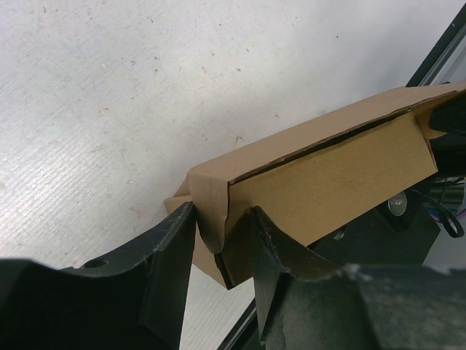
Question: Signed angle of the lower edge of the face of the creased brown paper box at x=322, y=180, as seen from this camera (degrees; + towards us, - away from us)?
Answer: -2

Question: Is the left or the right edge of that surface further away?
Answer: Right.

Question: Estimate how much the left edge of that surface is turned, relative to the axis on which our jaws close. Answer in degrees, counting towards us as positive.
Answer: 26

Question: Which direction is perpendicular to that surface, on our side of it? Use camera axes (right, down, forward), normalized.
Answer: (0.43, 0.00, -0.91)

